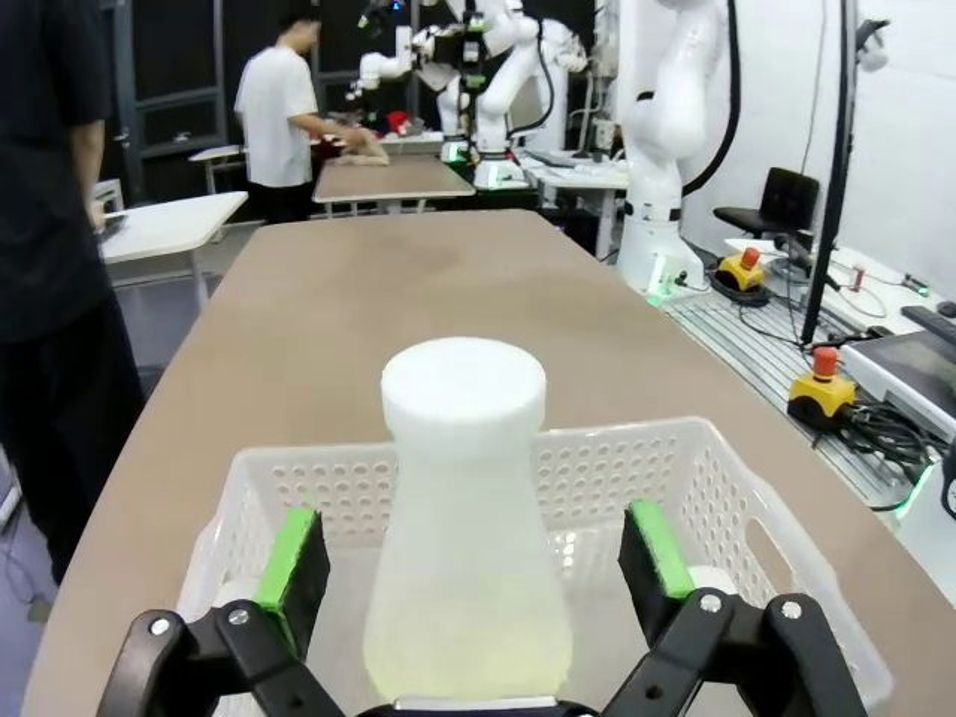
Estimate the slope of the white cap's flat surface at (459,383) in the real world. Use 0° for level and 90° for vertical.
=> 2 degrees
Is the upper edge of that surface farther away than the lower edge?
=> yes
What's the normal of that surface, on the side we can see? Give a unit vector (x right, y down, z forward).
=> [0.01, -0.87, -0.50]
